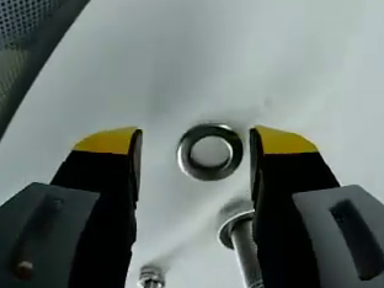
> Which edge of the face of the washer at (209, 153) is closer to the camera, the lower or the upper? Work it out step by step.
Normal (right, down, forward): x=0.02, y=0.37, z=-0.93
Result: Upper
